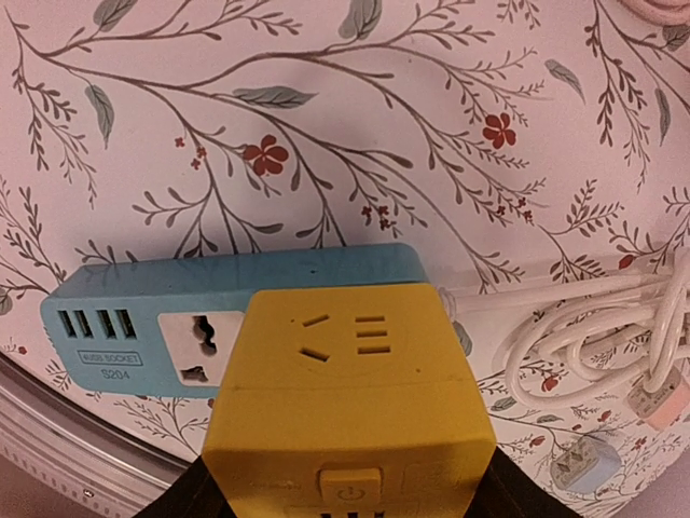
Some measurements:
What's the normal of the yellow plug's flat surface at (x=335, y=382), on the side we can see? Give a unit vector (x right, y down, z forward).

(-0.04, -0.88, -0.47)

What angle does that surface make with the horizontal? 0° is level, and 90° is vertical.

85°.

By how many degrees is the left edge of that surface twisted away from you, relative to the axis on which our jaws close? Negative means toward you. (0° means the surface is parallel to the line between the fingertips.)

1

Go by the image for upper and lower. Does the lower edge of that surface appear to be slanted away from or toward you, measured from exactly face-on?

Toward me.

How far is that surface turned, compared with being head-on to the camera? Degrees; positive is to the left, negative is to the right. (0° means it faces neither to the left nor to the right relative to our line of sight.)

5

